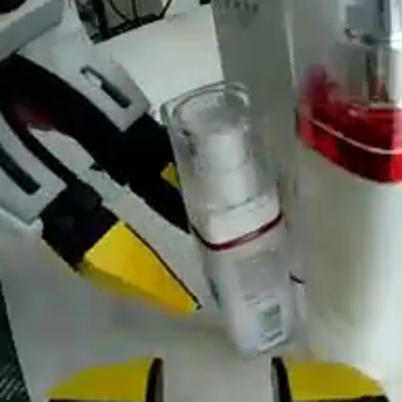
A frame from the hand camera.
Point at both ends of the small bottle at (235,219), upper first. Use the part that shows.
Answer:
(204,86) and (266,351)
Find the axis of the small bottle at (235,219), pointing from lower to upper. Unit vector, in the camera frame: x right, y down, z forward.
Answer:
x=-0.22, y=-0.80, z=-0.56
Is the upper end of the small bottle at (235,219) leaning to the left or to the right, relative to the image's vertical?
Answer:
to the left
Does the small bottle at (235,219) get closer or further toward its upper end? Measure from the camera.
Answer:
closer
